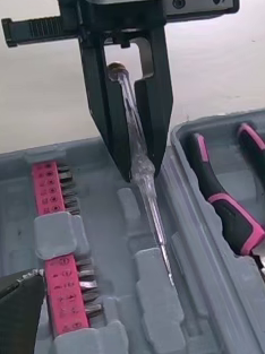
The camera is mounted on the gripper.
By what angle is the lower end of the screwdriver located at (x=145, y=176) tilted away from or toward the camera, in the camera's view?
9° toward
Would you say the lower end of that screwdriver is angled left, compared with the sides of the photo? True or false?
false
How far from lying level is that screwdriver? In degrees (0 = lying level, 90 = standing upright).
37°
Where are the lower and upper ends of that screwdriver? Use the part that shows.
(x=170, y=284) and (x=118, y=61)
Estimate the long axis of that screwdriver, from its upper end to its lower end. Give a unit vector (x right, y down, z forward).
x=0.22, y=0.96, z=-0.16
